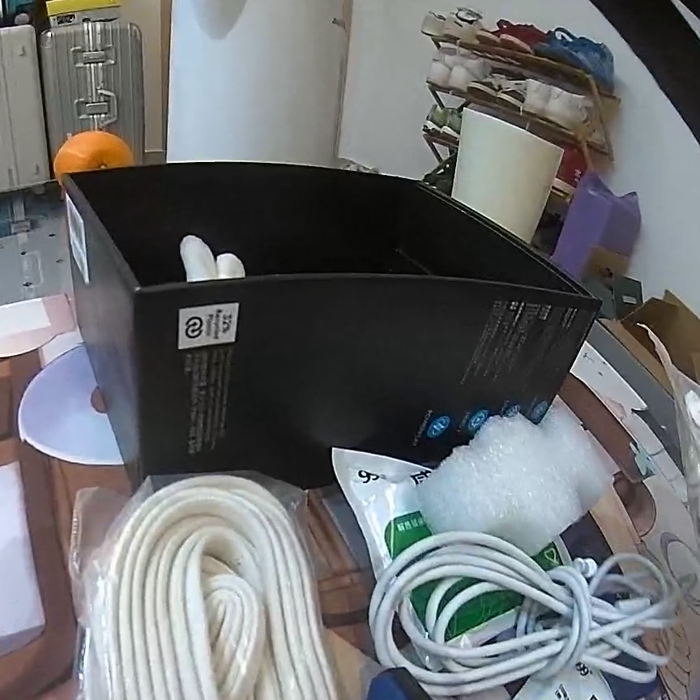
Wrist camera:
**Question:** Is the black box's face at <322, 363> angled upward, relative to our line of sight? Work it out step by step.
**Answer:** Normal (right, down, forward): [0.51, 0.55, -0.66]
Result: no

